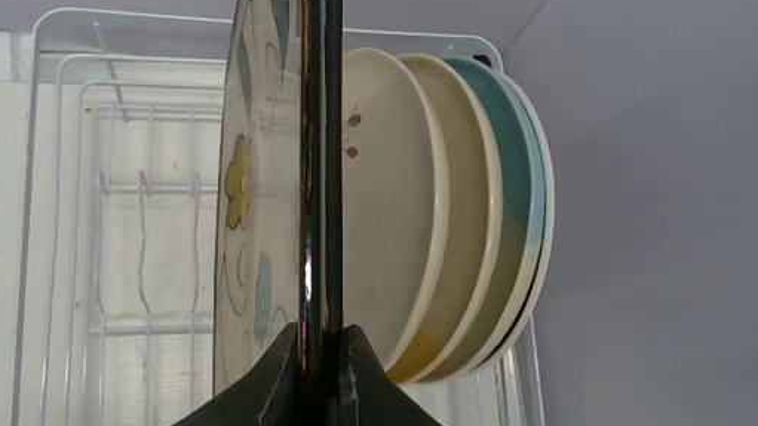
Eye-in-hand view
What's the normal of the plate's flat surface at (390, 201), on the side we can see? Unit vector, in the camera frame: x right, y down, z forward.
x=-0.82, y=-0.10, z=-0.56
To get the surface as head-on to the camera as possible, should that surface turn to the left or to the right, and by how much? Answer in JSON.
{"turn": "right", "degrees": 55}
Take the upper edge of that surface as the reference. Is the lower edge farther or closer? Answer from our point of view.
closer
